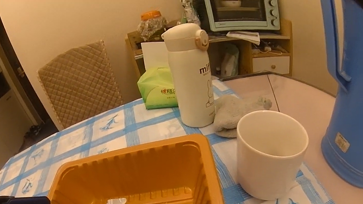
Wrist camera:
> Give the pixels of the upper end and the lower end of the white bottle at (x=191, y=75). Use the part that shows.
(x=181, y=23) and (x=198, y=127)
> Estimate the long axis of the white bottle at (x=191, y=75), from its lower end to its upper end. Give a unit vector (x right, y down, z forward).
x=-0.15, y=-0.88, z=-0.45
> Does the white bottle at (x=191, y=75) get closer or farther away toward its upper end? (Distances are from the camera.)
closer
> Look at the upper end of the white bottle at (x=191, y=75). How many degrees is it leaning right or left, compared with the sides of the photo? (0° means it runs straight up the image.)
9° left
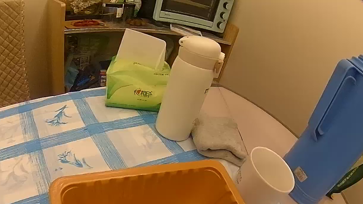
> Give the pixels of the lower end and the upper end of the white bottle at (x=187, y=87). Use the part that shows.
(x=169, y=139) and (x=203, y=36)
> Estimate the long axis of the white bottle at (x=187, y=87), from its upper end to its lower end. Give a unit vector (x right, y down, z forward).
x=-0.29, y=0.84, z=0.45
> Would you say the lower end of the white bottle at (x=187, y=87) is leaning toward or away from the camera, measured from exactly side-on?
away from the camera
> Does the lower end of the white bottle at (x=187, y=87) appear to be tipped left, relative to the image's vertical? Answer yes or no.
yes
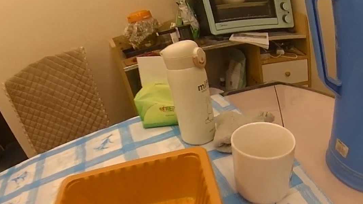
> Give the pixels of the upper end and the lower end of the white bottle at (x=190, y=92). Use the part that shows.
(x=178, y=41) and (x=201, y=144)
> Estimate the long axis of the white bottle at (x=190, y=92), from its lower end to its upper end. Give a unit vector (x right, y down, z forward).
x=-0.20, y=-0.91, z=-0.37
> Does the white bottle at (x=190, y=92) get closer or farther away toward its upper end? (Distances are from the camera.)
closer
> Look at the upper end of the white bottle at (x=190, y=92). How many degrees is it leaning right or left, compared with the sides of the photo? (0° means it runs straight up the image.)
12° left
